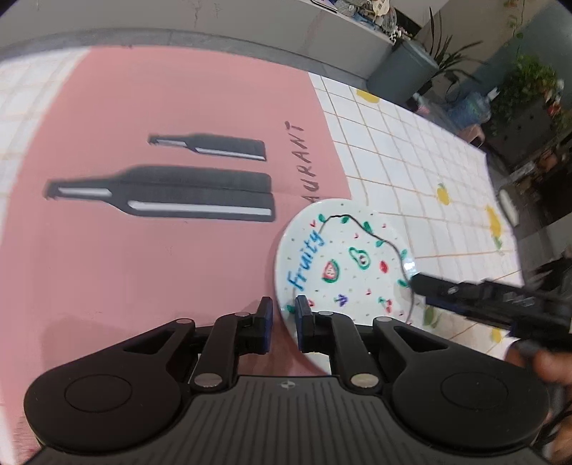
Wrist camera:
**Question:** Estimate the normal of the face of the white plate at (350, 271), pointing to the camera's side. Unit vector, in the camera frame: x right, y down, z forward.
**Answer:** x=0.42, y=-0.37, z=-0.83

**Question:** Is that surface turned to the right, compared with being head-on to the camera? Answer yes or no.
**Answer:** Yes

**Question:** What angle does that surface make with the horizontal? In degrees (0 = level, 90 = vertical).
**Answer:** 2 degrees

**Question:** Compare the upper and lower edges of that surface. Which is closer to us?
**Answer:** The lower edge

